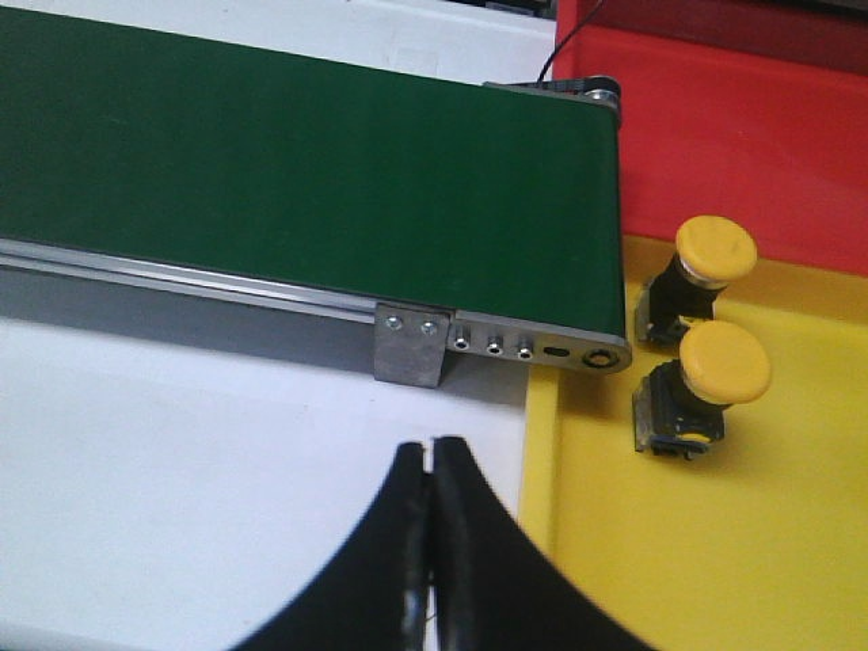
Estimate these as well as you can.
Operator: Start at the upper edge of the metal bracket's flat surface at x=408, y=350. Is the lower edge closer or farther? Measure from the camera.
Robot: farther
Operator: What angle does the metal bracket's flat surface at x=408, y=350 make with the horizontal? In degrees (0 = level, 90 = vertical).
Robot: 89 degrees
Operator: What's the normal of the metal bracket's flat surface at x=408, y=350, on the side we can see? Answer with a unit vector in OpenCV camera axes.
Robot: x=-0.12, y=0.85, z=-0.52
